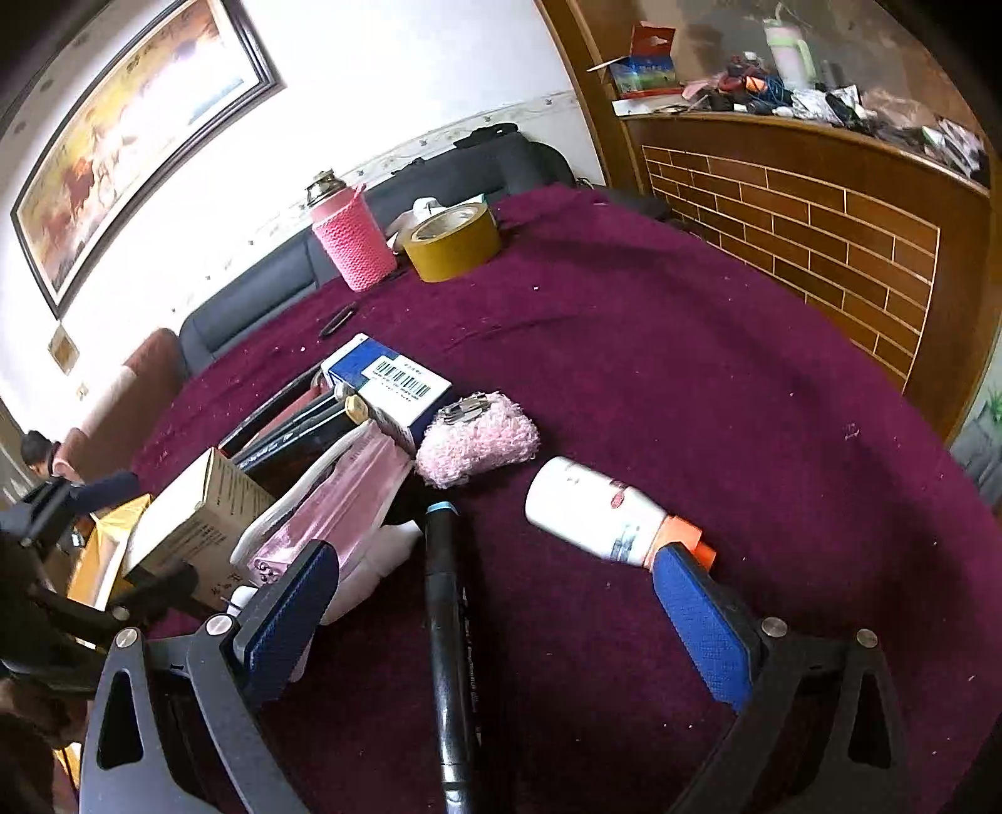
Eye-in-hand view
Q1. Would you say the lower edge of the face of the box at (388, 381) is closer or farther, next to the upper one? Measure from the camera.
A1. closer

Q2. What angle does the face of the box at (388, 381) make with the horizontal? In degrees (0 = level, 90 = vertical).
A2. 21 degrees

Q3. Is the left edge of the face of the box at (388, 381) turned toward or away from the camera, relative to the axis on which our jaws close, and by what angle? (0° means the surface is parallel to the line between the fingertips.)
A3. away by 1 degree

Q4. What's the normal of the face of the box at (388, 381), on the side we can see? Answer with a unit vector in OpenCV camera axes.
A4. (0.00, -0.64, -0.77)

